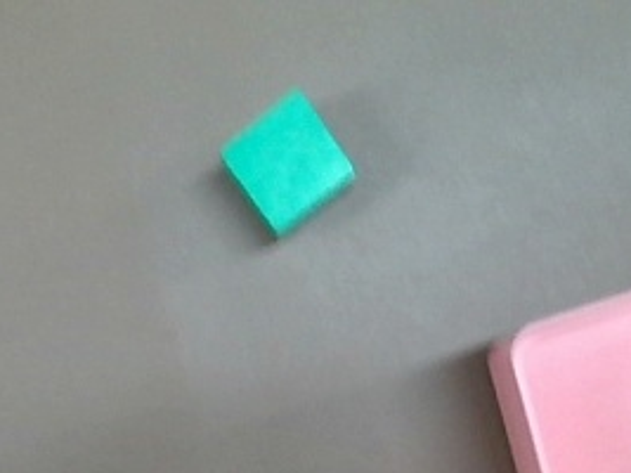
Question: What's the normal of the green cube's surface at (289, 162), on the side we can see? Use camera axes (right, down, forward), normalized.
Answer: [-0.02, -0.06, -1.00]

